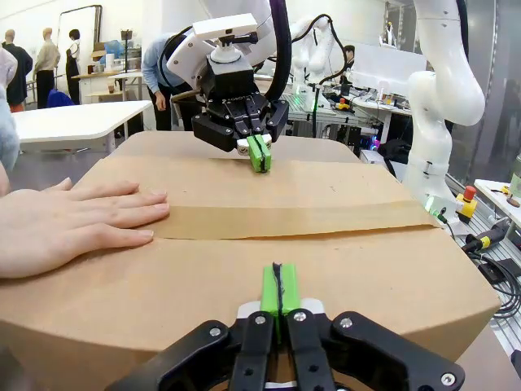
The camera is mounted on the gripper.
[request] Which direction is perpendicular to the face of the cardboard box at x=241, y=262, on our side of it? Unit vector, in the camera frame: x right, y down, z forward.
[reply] [0.06, -0.90, -0.42]
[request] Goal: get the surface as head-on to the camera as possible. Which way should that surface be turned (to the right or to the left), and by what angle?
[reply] Turn it to the left by 3 degrees.
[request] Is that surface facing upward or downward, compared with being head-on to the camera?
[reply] Upward.
